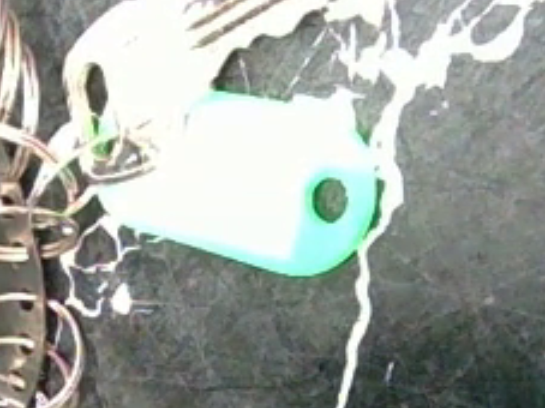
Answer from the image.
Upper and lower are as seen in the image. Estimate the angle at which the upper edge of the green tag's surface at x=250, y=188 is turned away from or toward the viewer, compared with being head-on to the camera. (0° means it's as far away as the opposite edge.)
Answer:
1° away from the viewer.
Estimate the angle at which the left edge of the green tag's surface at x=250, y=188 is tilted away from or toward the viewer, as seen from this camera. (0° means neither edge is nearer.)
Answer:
34° away from the viewer.
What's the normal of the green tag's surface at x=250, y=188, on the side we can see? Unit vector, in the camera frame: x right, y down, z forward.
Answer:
(-0.54, -0.01, -0.84)
